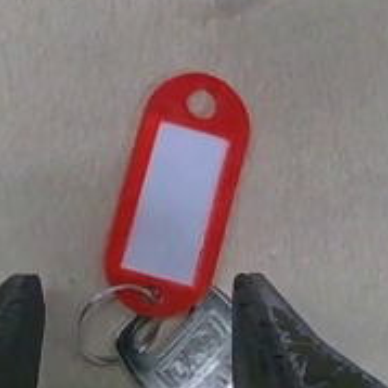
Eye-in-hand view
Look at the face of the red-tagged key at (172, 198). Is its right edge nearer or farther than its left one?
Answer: Farther.
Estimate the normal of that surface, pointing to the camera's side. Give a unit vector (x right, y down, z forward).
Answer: (0.25, -0.04, -0.97)
